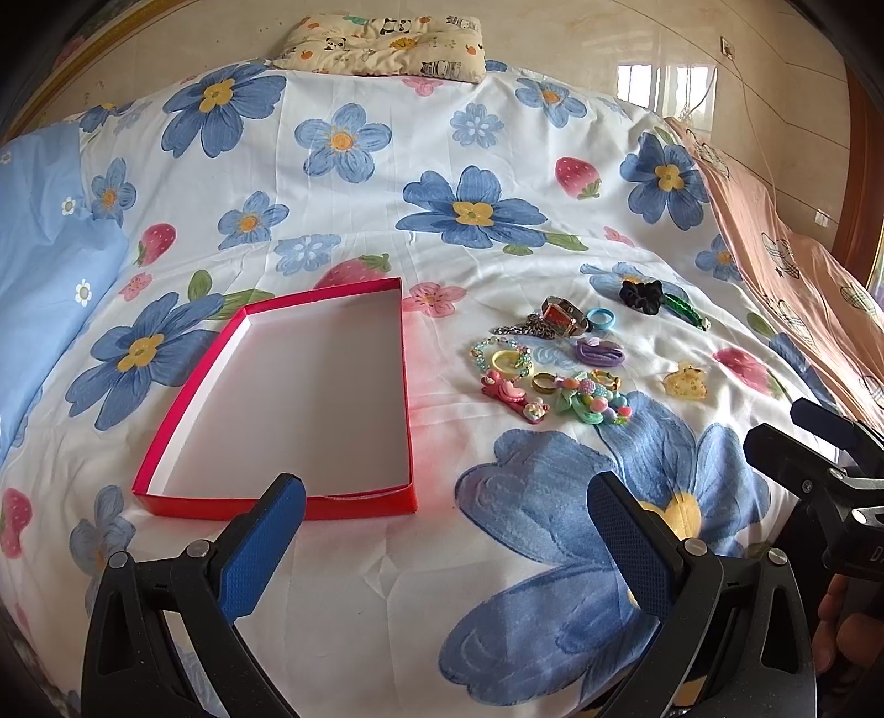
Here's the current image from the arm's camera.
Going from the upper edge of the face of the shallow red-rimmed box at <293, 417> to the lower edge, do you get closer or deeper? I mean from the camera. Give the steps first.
Normal (right, down, forward): (-0.06, -0.80, -0.60)
Result: closer
